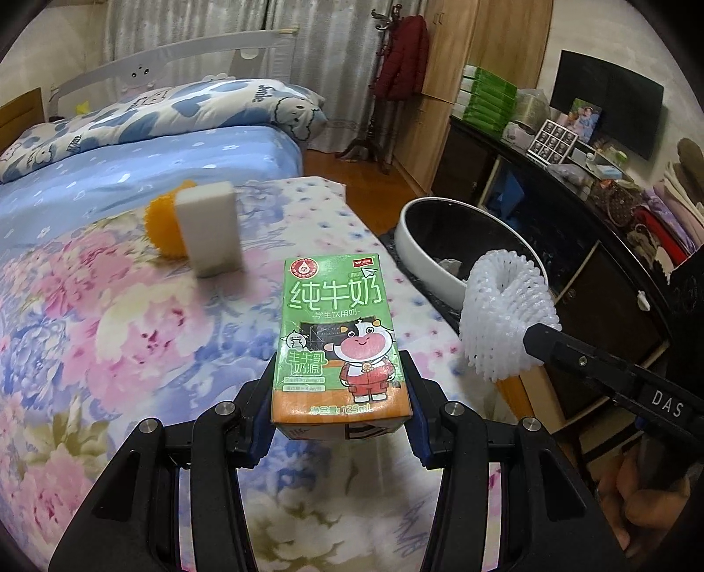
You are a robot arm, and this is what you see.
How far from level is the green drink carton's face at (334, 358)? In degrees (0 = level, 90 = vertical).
10°
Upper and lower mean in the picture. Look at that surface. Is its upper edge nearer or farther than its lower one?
farther
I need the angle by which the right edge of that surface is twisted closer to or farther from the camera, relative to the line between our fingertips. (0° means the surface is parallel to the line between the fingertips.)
closer to the camera by 2°
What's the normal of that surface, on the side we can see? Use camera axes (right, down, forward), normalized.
x=0.01, y=-0.68, z=-0.74
